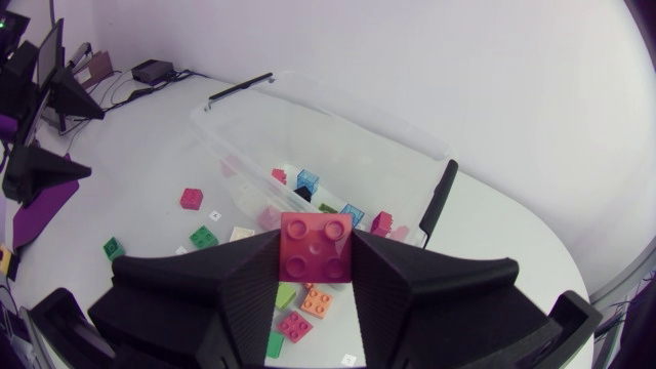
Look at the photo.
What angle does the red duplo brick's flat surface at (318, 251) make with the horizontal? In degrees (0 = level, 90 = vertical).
35 deg

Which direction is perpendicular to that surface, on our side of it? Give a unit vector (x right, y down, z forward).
(0.04, -0.11, -0.99)

